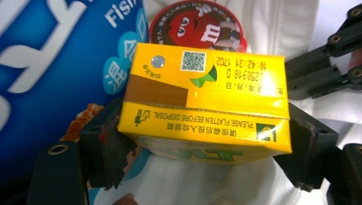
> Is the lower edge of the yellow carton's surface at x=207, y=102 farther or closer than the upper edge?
Closer.
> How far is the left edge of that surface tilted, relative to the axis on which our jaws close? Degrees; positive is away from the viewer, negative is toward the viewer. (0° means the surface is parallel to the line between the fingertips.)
3
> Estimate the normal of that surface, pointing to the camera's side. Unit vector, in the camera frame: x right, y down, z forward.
(-0.05, -0.24, -0.97)
